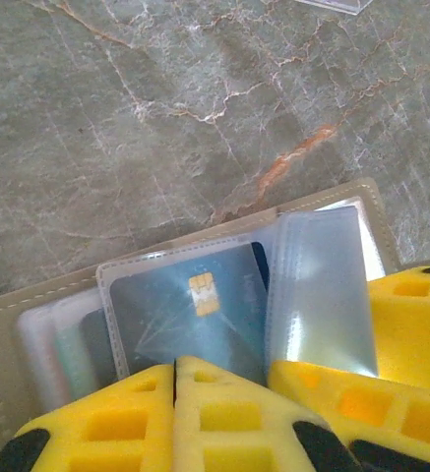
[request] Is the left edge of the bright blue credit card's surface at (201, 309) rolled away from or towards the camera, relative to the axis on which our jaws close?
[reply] Towards the camera.
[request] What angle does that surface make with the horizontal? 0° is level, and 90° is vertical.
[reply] 7°.
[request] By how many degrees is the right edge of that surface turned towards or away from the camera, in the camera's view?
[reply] Away from the camera by 26°.
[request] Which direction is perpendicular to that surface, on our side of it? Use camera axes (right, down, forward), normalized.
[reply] [0.47, -0.14, -0.87]
